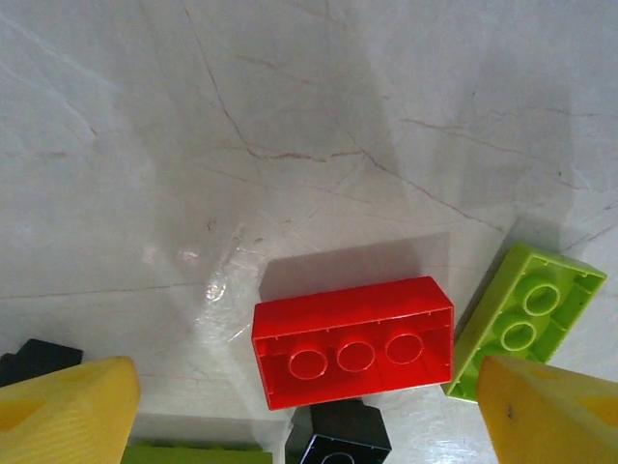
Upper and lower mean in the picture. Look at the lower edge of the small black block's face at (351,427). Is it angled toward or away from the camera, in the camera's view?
toward the camera

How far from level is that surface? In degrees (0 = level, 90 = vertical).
89 degrees

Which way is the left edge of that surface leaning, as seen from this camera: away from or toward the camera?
toward the camera

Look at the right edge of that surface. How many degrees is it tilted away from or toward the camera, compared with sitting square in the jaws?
away from the camera by 19 degrees

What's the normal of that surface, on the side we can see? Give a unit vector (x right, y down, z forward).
[0.33, -0.88, -0.34]

